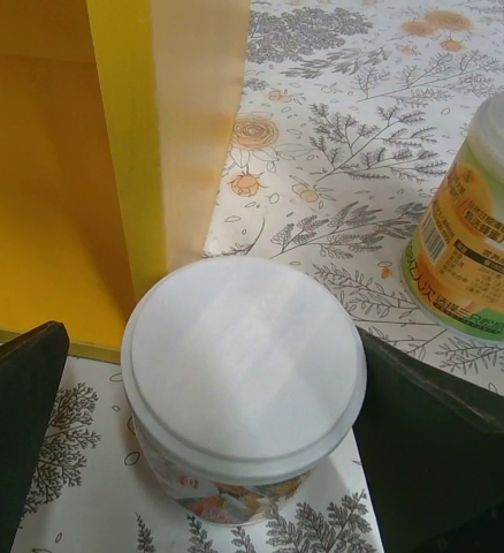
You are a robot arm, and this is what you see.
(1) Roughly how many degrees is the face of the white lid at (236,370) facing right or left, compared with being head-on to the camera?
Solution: 5 degrees right
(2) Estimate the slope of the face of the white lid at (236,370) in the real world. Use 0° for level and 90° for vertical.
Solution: 3 degrees
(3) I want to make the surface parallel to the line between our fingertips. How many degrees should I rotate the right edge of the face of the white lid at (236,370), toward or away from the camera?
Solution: Turn it 1 degree toward the camera
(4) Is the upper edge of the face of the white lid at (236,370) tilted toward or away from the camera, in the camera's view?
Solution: Away from the camera
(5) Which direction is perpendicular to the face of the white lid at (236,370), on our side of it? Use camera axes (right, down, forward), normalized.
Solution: [0.10, -0.64, -0.76]
